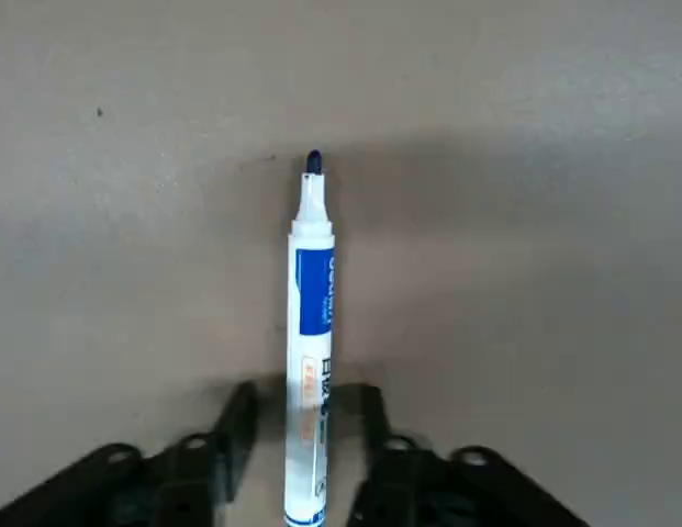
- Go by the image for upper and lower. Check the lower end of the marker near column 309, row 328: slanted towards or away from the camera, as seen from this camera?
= Away from the camera
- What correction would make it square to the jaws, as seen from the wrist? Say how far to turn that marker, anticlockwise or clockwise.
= Turn it anticlockwise by 3°
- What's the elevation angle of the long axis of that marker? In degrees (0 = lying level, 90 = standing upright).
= 4°
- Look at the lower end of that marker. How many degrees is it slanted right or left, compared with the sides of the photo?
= Left by 2°
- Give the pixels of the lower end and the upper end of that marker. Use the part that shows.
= column 302, row 526 and column 315, row 150
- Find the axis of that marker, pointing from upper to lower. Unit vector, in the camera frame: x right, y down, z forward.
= [-0.05, 0.99, 0.12]
